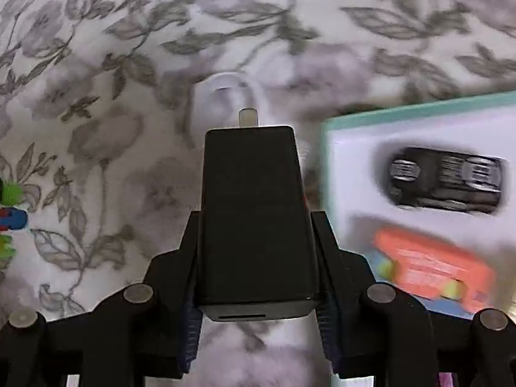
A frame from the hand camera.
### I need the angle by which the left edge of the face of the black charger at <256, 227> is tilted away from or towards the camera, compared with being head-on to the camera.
away by 2 degrees

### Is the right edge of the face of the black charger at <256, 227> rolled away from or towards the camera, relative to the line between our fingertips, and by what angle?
towards by 2 degrees

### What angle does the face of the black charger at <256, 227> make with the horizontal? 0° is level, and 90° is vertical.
15 degrees

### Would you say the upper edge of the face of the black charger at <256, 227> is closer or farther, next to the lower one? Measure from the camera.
farther

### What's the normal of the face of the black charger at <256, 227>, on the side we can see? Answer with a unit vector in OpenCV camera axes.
(-0.03, -0.41, -0.91)

